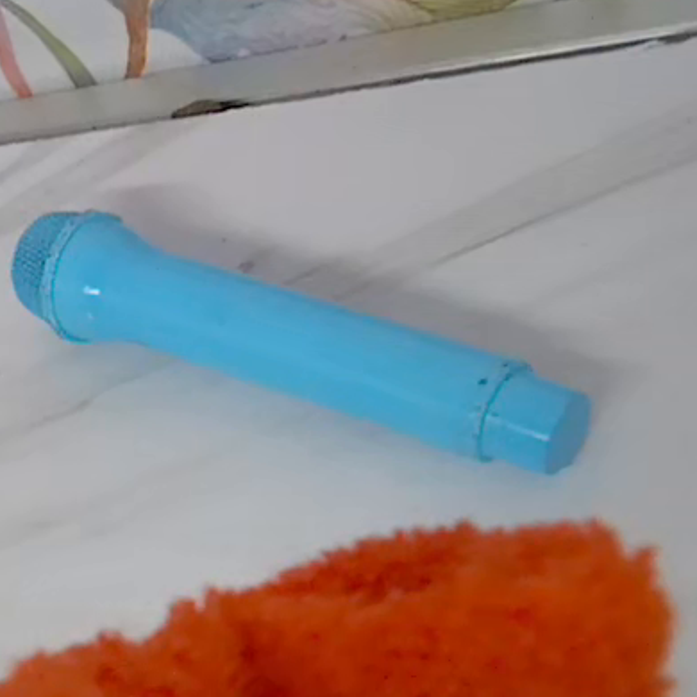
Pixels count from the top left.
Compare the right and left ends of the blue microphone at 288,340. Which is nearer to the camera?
right
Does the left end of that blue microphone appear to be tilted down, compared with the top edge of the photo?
no
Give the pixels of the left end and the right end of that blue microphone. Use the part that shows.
17,248 and 584,440
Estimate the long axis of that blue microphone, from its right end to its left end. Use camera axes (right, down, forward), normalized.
[-0.84, -0.29, 0.46]
